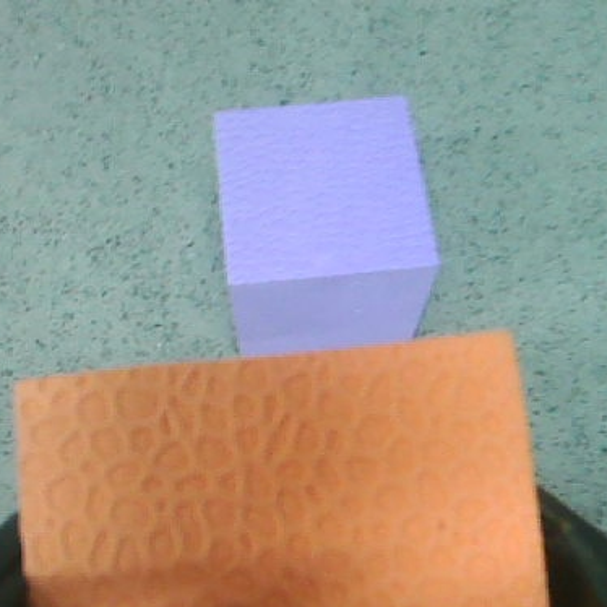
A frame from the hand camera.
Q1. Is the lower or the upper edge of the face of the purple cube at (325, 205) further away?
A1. the upper edge

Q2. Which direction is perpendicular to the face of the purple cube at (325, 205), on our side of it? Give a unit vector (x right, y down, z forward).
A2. [0.00, -0.44, -0.90]

